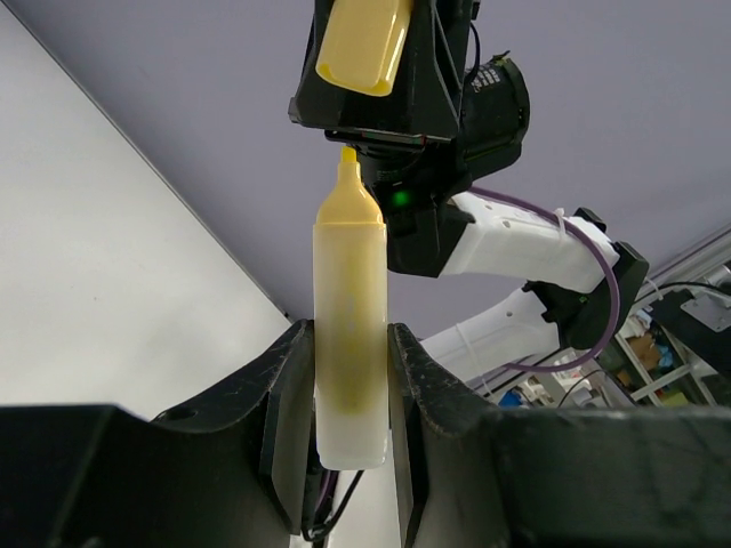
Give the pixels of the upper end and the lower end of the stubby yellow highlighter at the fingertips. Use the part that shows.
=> 347,147 and 353,469
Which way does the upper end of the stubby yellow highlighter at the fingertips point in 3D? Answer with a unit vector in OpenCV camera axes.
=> [-0.02, -1.00, -0.06]
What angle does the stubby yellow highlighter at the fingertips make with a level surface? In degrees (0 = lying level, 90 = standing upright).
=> 35°
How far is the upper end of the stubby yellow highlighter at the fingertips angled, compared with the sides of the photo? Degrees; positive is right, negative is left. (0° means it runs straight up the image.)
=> -1
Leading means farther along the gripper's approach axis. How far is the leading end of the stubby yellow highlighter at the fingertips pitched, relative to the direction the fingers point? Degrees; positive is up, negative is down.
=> 43
